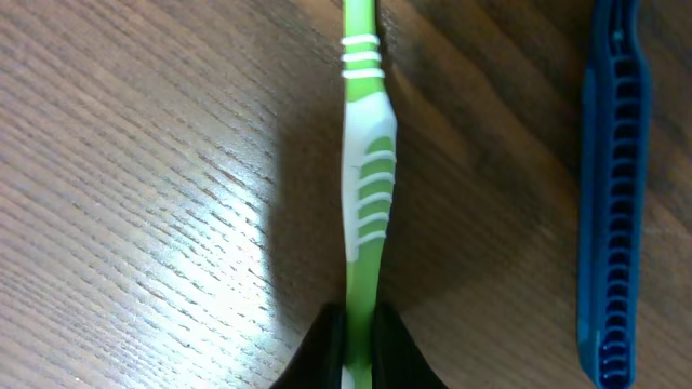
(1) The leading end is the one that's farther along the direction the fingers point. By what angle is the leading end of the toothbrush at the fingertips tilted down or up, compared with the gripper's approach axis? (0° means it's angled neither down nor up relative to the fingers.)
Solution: 73° up
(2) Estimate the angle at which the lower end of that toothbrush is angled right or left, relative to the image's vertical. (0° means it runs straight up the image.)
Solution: 1° left
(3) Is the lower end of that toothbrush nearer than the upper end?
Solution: no
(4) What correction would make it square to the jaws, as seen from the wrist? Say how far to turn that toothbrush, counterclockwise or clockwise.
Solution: 0°
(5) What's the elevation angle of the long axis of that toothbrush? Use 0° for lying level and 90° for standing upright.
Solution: 6°
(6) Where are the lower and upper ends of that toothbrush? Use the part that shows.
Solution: (361, 388) and (368, 0)
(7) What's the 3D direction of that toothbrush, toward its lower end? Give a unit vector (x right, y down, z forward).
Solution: [-0.01, 0.99, 0.16]
